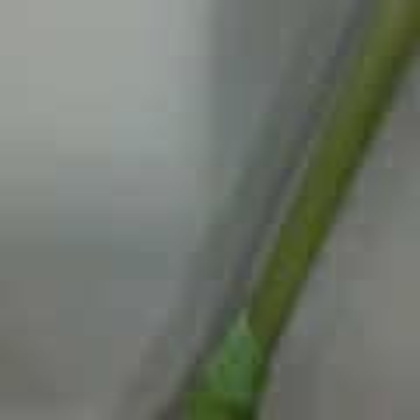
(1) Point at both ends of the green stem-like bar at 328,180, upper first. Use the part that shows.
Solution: 413,0 and 255,338
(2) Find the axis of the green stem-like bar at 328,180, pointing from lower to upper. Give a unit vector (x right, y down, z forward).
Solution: x=0.38, y=-0.91, z=-0.16
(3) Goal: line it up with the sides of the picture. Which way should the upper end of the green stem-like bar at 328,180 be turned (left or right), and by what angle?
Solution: Turn it 25 deg left.
